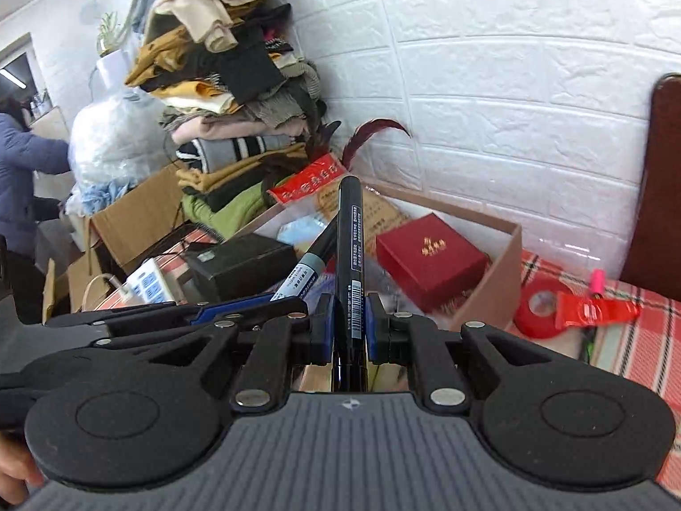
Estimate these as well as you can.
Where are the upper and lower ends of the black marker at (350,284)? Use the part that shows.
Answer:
(349,176) and (351,392)
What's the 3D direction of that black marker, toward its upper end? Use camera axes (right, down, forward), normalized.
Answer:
x=0.01, y=-0.79, z=0.61
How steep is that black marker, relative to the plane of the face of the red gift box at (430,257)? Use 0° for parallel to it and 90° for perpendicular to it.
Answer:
6 degrees.
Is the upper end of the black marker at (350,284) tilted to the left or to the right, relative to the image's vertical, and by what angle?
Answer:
Left by 1 degree.
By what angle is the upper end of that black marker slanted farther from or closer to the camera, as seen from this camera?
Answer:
Farther by 37 degrees.
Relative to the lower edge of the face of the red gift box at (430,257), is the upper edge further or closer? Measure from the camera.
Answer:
Further.
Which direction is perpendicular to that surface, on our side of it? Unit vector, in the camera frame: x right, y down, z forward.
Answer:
x=-0.14, y=-0.69, z=-0.71
